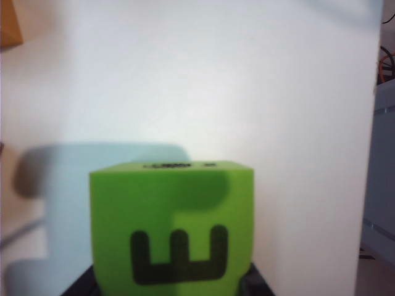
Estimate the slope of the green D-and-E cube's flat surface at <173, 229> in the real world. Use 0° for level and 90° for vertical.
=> 2 degrees
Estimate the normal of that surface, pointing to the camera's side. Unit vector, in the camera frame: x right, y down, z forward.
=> x=0.05, y=0.02, z=-1.00
